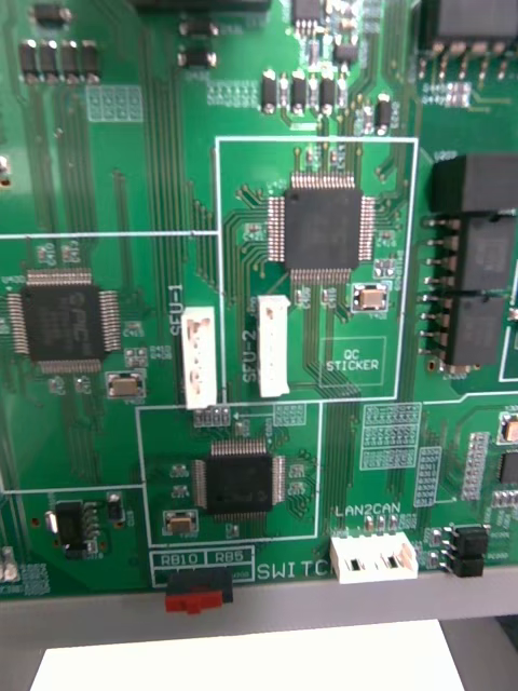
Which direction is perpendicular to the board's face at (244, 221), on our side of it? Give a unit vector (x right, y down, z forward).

[0.09, 0.27, -0.96]

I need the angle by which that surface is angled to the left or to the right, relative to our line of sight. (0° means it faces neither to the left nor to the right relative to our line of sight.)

right by 3 degrees

